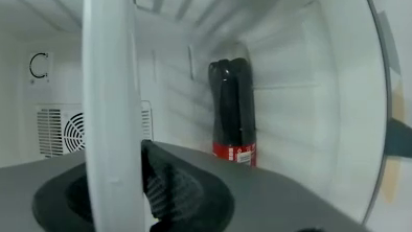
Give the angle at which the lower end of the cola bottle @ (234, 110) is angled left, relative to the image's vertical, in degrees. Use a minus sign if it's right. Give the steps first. Ends: lower (233, 165); upper (229, 58)
Result: -2
